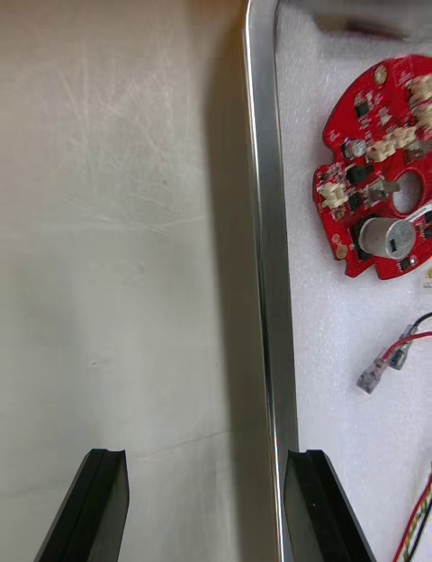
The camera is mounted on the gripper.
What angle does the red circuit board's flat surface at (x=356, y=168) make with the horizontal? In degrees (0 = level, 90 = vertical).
4°

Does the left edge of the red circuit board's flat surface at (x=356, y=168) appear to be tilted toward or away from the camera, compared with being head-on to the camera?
Toward

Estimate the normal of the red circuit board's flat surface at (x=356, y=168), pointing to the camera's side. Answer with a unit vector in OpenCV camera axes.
x=0.28, y=0.12, z=-0.95

